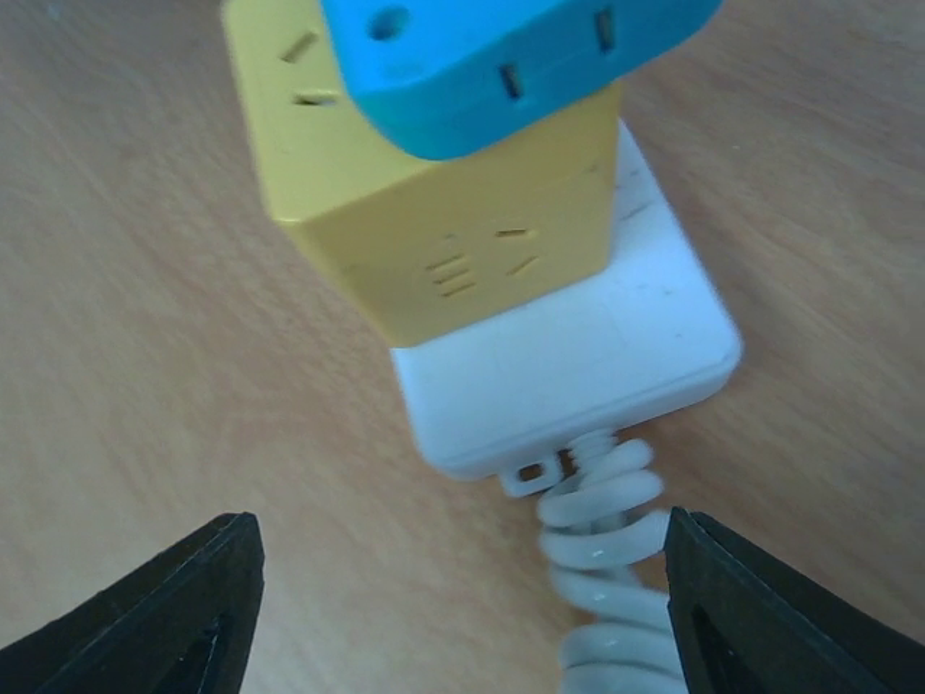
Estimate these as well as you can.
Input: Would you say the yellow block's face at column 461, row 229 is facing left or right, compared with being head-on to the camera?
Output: right
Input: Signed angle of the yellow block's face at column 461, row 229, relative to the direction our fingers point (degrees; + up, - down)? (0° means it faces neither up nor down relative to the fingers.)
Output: -40
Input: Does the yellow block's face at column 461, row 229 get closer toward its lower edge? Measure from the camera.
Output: no
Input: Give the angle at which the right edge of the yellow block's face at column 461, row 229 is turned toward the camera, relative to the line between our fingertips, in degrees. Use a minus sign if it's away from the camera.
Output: -18
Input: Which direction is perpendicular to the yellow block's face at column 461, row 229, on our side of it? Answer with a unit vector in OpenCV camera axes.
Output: (0.30, 0.88, -0.38)
